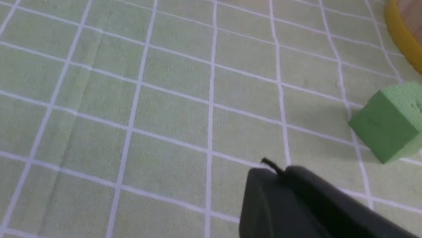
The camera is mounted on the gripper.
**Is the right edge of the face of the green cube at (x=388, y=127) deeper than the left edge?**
No.

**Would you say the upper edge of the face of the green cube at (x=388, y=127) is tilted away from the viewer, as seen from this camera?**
No.

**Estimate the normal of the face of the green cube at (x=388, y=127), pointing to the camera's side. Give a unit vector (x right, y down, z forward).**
[-0.77, 0.22, -0.60]

